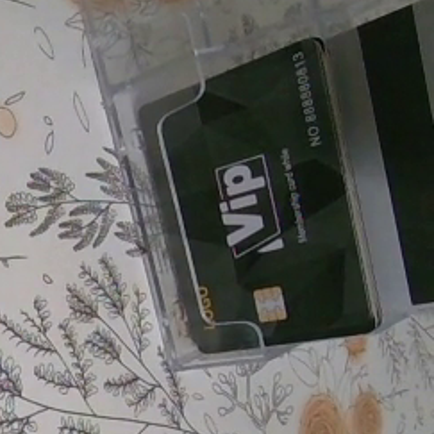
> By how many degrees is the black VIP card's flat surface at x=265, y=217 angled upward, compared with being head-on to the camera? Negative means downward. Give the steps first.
Normal (right, down, forward): x=-0.28, y=0.06, z=-0.96
Result: -4
